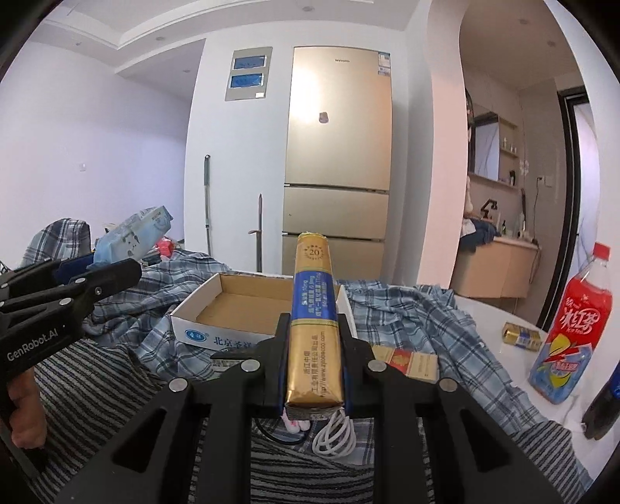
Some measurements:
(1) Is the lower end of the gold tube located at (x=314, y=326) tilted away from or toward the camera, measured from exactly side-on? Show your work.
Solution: Ends: lower (x=315, y=419); upper (x=313, y=233)
Axis, upper to lower (right, down, forward): [0.00, 0.63, -0.77]
Result: toward
